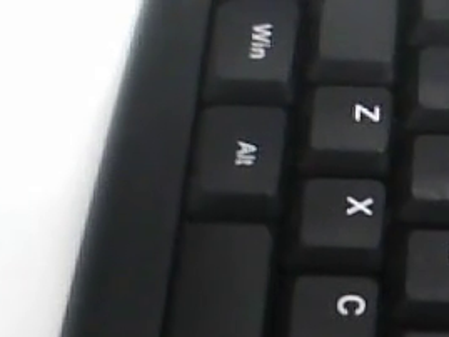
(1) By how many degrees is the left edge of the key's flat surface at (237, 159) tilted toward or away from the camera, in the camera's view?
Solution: 20° away
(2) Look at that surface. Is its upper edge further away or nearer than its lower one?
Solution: further away
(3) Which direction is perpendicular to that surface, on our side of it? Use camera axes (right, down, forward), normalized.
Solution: [-0.31, -0.50, -0.81]
